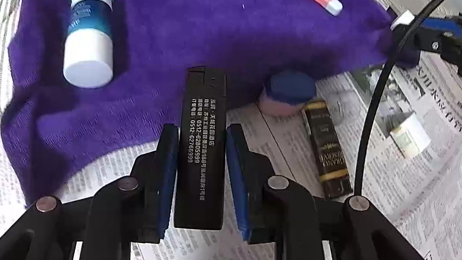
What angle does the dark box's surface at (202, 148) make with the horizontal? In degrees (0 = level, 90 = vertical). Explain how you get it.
Normal (right, down, forward): x=0.15, y=-0.28, z=-0.95
Up: x=0.18, y=-0.37, z=-0.91
Result: 6°.
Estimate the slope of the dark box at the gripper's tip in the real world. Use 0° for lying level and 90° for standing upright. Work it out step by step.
Ends: upper (205, 67); lower (198, 229)
Axis, lower to upper (right, down, forward): x=0.00, y=-0.96, z=0.28
Up: x=0.18, y=-0.37, z=-0.91
Result: 6°.
